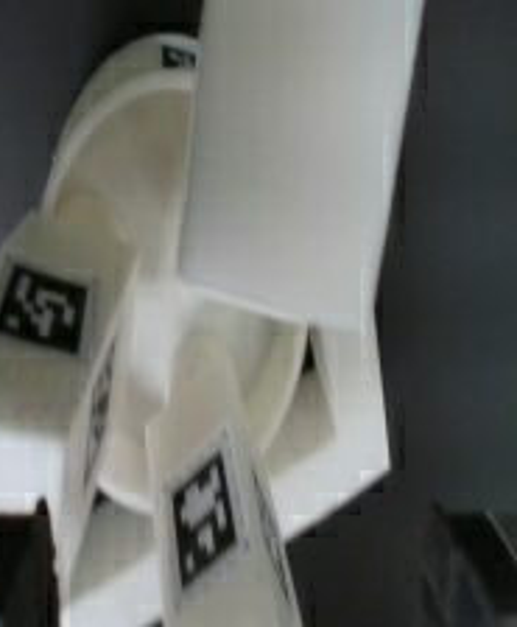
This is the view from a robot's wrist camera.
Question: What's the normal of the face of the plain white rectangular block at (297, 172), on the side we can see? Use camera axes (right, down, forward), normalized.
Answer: (0.14, 0.35, -0.93)

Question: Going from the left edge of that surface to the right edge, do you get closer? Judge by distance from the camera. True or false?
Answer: False.

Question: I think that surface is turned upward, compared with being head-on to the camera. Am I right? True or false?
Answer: False.

